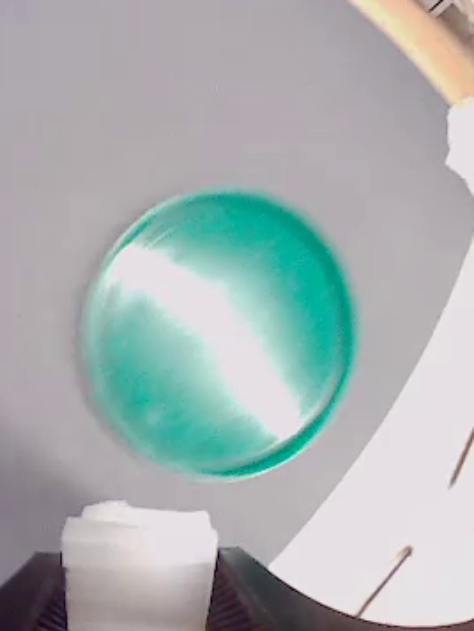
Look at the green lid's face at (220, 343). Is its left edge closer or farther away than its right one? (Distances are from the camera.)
closer

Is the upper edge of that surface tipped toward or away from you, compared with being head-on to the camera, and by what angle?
away by 2°

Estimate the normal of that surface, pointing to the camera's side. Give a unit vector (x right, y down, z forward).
[0.32, -0.08, -0.95]

